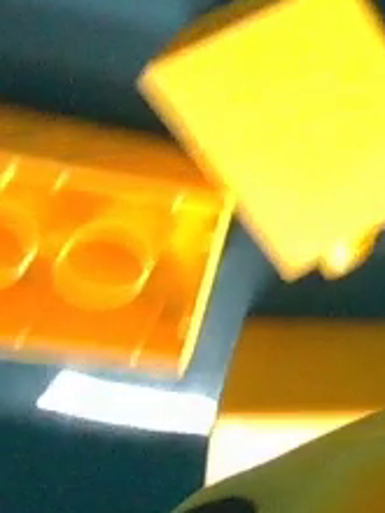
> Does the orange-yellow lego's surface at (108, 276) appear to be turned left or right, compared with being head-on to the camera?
left
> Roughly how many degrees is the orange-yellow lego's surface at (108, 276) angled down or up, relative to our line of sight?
24 degrees down
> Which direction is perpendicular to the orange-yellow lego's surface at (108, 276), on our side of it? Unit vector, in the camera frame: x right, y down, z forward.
x=-0.18, y=0.38, z=-0.91
